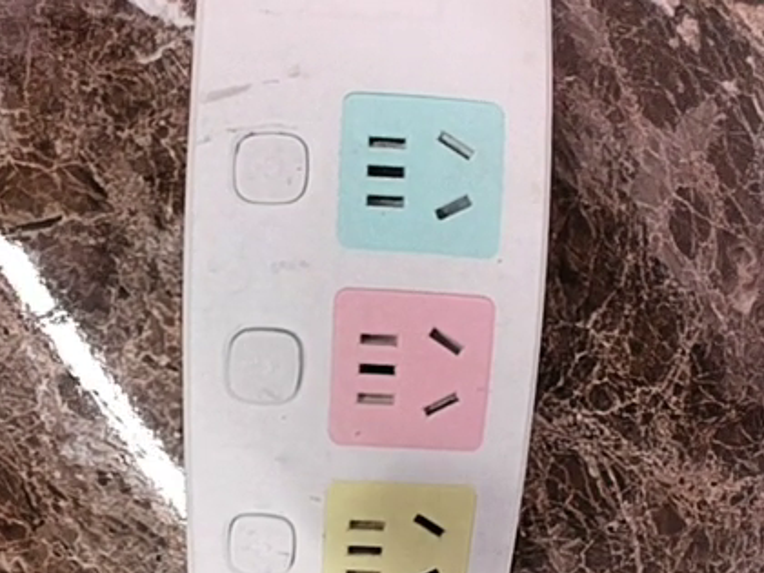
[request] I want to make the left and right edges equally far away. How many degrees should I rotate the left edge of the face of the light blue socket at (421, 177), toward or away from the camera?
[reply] Turn it away from the camera by 7 degrees
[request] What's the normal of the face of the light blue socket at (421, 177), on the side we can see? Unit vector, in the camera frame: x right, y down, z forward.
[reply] x=0.06, y=0.03, z=-1.00
